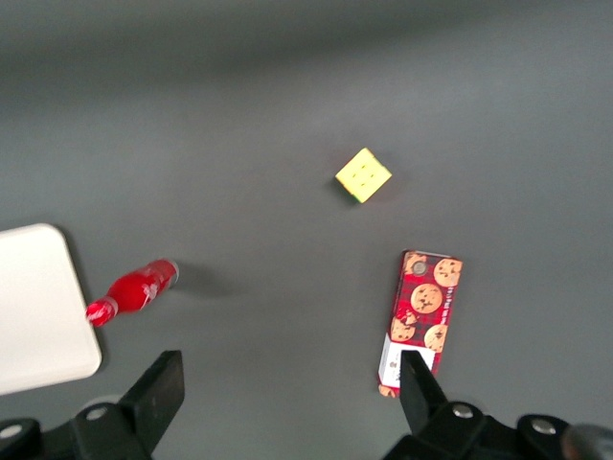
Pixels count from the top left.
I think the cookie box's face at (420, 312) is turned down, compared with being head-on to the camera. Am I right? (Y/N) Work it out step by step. Normal (right, down, forward): x=-0.03, y=0.14, z=-0.99
Result: Y
